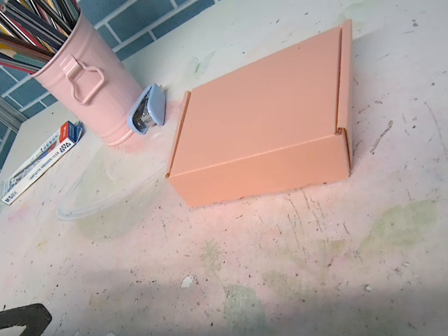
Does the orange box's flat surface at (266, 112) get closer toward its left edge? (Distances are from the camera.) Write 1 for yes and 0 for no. 0
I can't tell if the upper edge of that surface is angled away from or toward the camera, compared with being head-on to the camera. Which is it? away
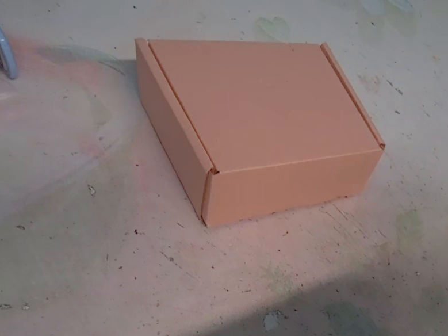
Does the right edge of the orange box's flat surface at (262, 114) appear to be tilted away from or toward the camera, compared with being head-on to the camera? away
